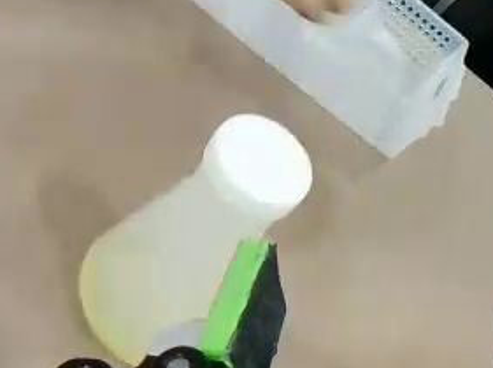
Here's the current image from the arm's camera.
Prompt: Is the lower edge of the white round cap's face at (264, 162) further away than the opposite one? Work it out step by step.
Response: Normal (right, down, forward): x=0.44, y=-0.55, z=-0.70
Result: no

